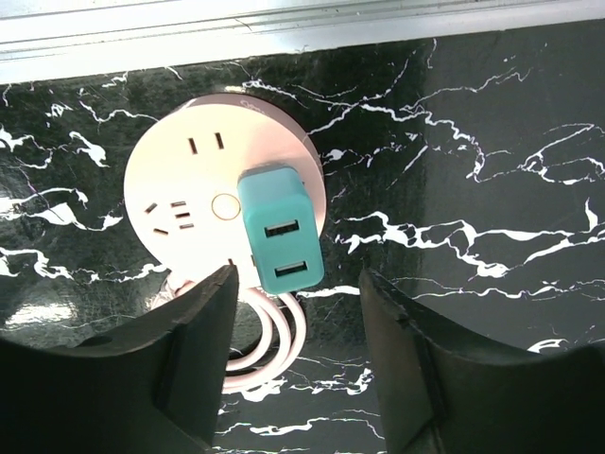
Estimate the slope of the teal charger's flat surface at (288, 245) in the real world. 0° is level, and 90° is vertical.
5°

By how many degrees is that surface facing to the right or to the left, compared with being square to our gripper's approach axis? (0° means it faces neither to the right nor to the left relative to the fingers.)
6° to the right

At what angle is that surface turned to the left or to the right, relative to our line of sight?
4° to the right

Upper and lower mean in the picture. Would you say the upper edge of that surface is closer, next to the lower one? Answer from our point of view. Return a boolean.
true

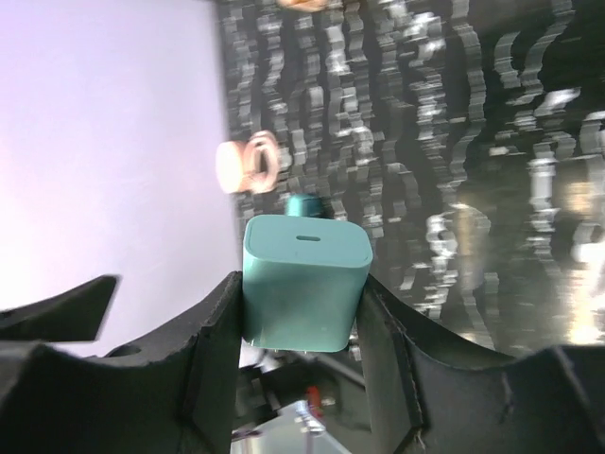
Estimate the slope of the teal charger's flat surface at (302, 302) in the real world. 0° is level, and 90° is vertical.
60°

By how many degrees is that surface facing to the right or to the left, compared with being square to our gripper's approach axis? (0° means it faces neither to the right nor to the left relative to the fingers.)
1° to the right

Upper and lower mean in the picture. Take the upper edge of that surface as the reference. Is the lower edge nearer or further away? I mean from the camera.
further away

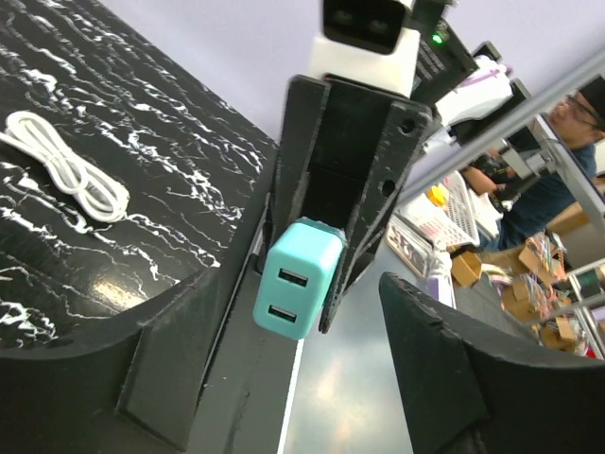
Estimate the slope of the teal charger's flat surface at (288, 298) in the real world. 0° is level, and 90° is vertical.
72°

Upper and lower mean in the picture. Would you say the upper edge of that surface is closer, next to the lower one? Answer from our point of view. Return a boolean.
true

